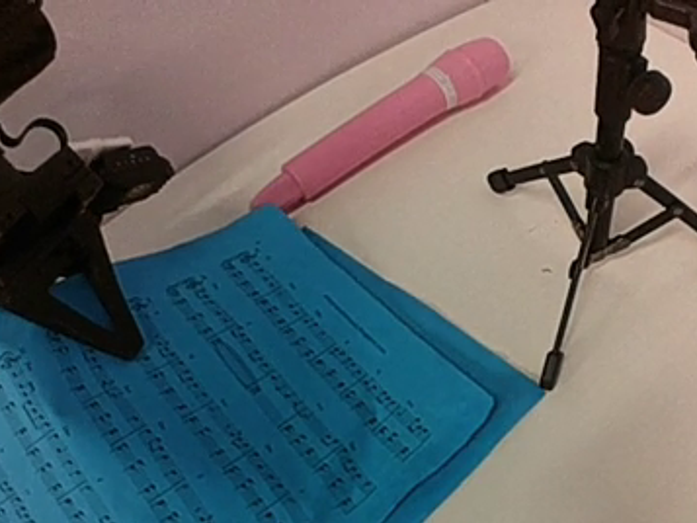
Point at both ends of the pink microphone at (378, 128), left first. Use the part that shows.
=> (256, 212) and (505, 51)
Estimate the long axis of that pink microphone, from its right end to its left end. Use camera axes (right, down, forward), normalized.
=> (-0.78, 0.59, -0.20)
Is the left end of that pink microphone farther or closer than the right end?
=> Closer.
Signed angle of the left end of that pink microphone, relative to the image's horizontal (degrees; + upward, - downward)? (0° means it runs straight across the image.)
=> -33
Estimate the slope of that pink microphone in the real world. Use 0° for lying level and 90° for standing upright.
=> 4°.
